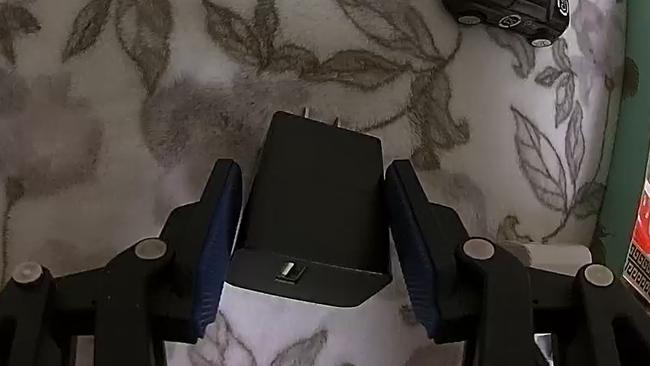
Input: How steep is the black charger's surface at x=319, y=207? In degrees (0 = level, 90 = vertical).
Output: 29°
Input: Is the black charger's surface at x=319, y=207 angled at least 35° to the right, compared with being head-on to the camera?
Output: no
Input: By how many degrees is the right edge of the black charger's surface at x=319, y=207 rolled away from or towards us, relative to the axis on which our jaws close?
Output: 12° away
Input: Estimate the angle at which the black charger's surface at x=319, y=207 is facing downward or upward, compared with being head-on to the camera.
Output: 22° up
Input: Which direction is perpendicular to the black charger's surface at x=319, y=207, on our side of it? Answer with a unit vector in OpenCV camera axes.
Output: (0.25, -0.42, -0.88)
